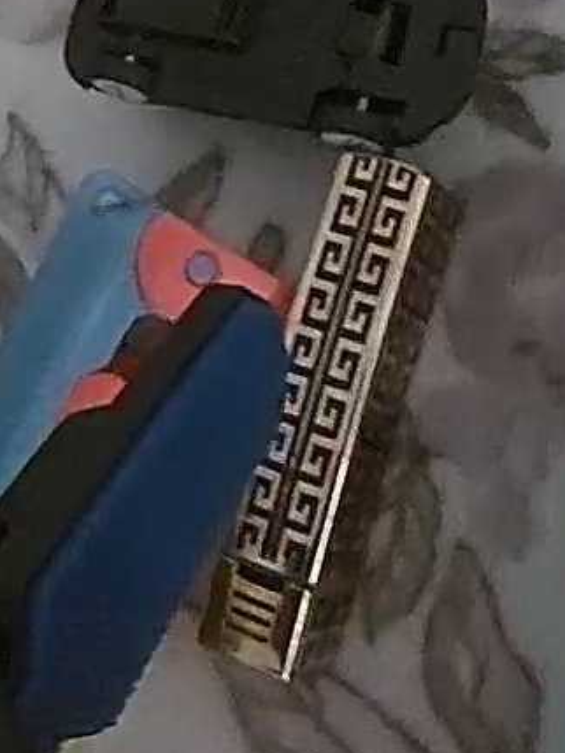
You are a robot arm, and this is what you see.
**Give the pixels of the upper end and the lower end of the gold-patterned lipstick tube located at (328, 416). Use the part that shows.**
(402, 157) and (265, 674)

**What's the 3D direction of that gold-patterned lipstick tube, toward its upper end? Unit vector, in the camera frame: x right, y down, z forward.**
(0.29, -0.96, 0.00)

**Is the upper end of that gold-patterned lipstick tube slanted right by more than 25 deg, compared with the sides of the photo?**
no

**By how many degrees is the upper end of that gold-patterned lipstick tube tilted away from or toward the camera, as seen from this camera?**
1 deg toward the camera

